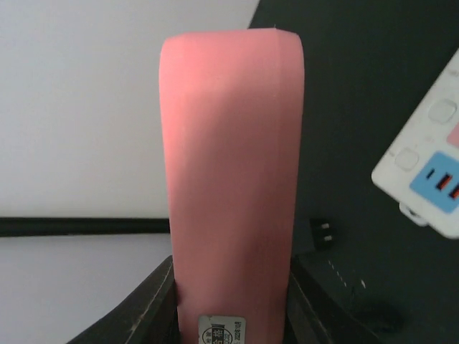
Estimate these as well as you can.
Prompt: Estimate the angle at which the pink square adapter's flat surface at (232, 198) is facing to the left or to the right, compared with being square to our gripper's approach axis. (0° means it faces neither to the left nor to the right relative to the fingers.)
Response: 4° to the left

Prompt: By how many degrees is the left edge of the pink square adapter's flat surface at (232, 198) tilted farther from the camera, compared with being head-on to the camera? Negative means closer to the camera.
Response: 4

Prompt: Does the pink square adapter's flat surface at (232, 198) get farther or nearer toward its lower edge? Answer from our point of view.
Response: farther

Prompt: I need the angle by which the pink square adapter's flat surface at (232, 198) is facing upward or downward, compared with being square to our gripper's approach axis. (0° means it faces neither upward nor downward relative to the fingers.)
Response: 10° upward

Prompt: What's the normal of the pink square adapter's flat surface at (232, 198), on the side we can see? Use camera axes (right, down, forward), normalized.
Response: x=-0.08, y=0.25, z=-0.96

